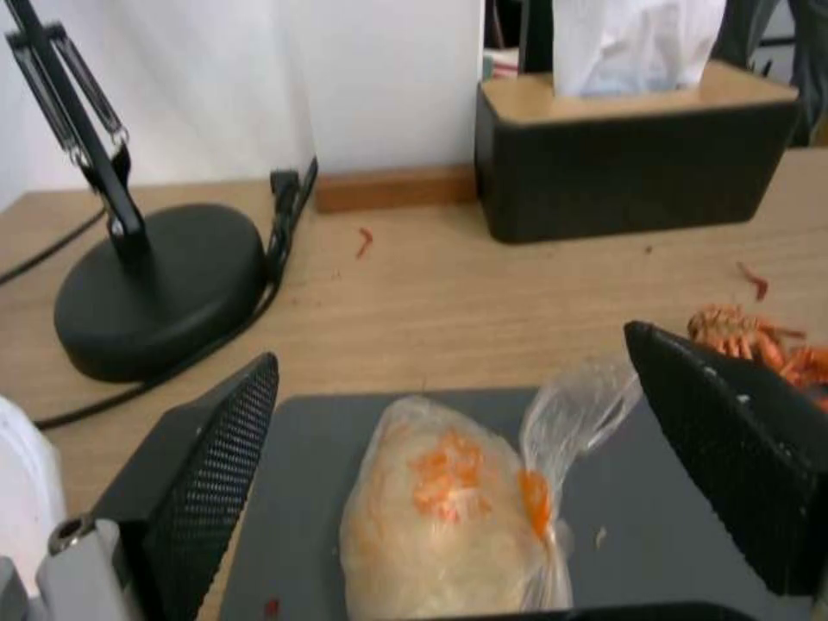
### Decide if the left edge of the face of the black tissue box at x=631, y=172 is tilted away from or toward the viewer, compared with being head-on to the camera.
Toward.

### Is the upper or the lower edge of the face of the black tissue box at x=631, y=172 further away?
Lower.

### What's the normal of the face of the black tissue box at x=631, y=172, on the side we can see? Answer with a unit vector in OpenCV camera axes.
x=0.07, y=0.63, z=-0.77

